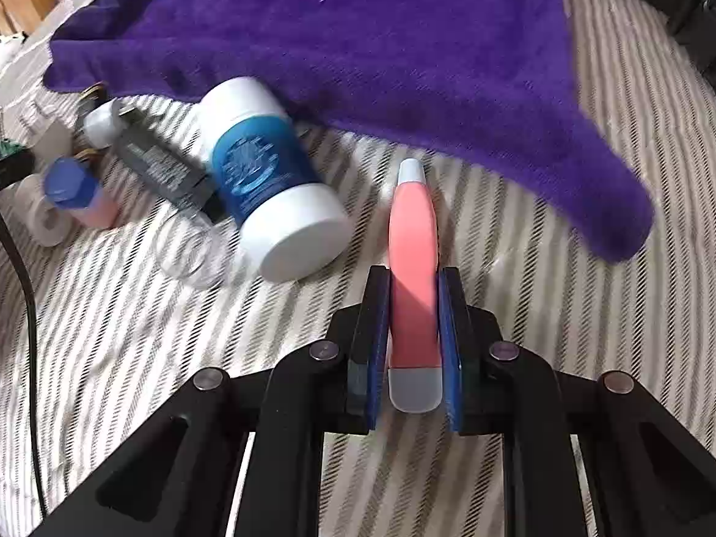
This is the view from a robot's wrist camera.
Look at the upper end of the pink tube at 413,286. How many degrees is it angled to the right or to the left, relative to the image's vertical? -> left by 1°
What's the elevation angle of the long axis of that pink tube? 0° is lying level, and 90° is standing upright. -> 3°
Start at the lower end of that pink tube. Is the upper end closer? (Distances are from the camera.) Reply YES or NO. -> NO
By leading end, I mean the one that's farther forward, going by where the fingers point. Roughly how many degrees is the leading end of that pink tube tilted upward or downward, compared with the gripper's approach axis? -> up by 41°
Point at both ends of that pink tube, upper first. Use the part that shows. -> 410,158 and 416,413
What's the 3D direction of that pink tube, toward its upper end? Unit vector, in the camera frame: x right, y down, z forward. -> (0.04, -0.94, 0.35)
